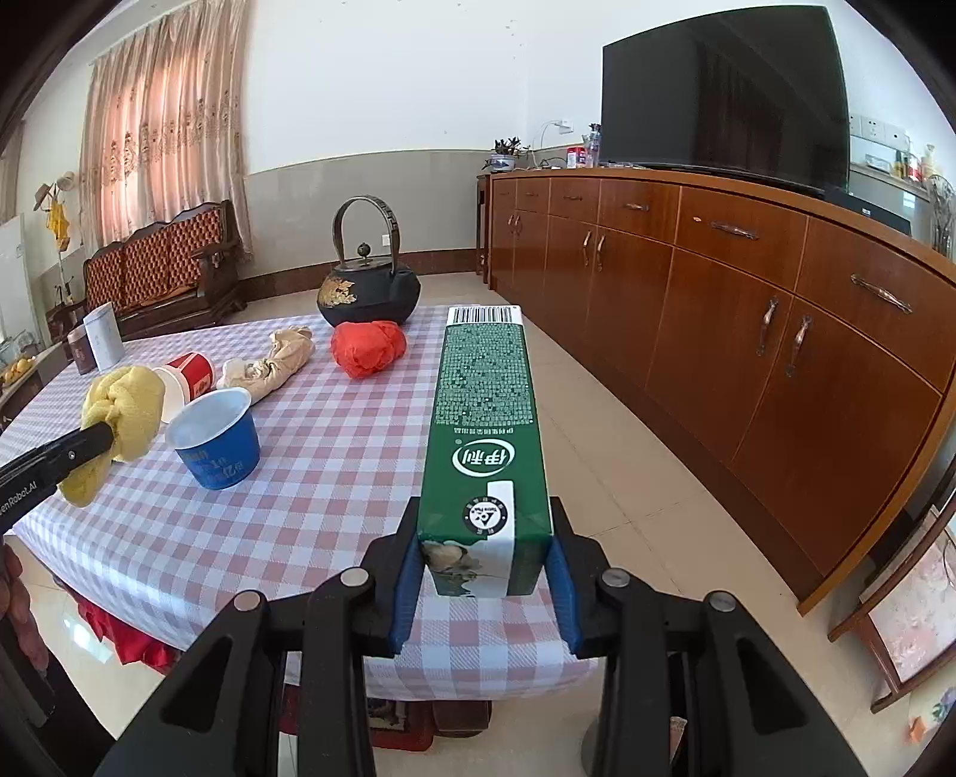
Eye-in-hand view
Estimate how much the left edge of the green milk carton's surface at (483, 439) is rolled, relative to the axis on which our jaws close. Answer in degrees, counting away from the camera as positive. 3
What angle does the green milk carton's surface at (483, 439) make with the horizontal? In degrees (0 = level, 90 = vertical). 11 degrees.
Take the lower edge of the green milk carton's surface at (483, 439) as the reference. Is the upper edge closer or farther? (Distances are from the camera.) Farther.
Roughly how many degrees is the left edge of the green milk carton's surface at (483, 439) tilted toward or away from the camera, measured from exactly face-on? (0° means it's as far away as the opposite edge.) 3 degrees away from the camera.
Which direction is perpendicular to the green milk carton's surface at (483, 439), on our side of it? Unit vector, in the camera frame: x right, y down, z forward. [-0.05, -0.76, -0.65]
